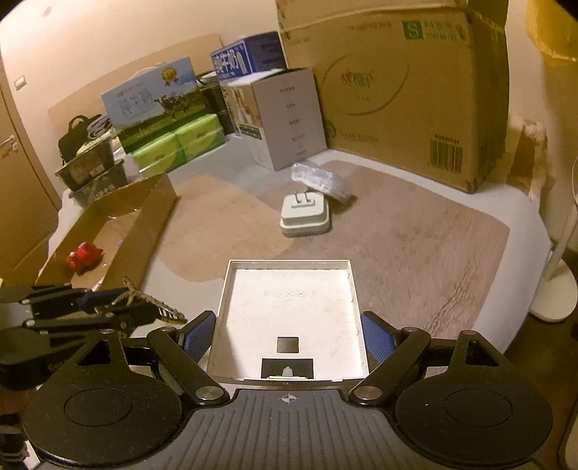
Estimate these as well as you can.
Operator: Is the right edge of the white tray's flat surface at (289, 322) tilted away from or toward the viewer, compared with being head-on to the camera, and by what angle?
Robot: 0°
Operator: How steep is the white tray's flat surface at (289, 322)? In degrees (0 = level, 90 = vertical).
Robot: 13°
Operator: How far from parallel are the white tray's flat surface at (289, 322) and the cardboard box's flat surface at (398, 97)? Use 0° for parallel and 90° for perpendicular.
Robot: 81°
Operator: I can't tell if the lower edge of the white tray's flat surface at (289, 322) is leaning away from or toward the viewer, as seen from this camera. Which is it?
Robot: toward the viewer
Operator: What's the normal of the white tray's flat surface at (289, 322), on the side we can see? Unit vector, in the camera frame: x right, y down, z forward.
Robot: [0.00, -0.75, -0.66]
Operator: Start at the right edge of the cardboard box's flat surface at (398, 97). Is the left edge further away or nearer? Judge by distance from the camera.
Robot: further away
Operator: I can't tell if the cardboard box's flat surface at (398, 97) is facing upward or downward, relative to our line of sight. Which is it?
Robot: downward
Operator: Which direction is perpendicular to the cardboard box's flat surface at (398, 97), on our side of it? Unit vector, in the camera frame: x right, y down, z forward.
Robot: [-0.78, 0.52, -0.36]
